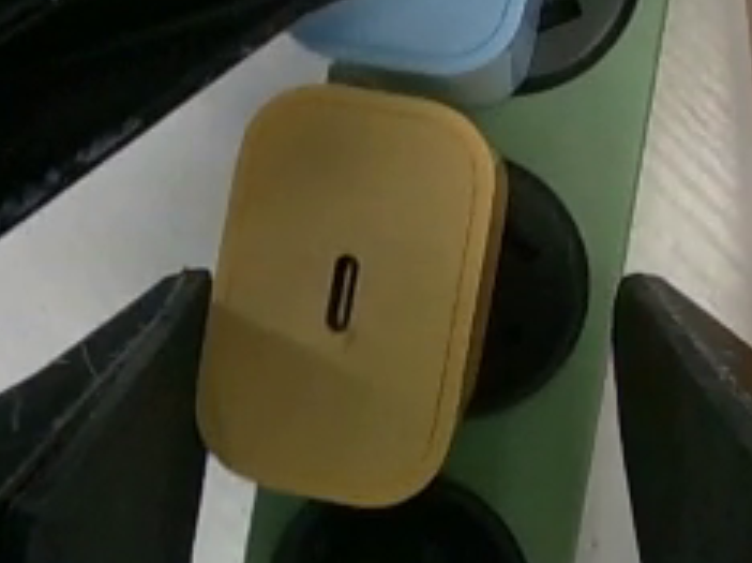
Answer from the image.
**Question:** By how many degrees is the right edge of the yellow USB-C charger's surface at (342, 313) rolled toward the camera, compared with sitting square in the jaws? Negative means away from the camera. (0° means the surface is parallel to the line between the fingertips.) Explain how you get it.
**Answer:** Normal (right, down, forward): x=-0.18, y=0.05, z=-0.98
Line between the fingertips: x=1.00, y=0.00, z=-0.04
Result: 8

